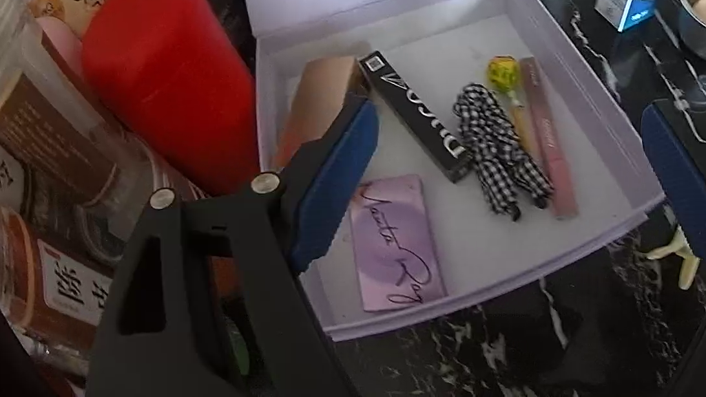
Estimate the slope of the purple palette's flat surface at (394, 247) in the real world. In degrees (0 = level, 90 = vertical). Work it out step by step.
Normal (right, down, forward): x=-0.29, y=-0.32, z=-0.90
Up: x=-0.27, y=-0.29, z=-0.92
Result: 2 deg.
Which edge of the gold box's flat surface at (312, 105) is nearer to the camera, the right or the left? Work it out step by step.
Normal (right, down, forward): x=-0.39, y=-0.42, z=-0.82
Result: Right.
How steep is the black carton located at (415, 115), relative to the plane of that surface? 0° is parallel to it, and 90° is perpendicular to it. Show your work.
Ends: lower (468, 173); upper (364, 56)
Axis, upper to lower (right, down, forward): x=0.50, y=0.75, z=-0.43
Other normal: x=-0.39, y=-0.42, z=-0.82
Result: 9 deg.
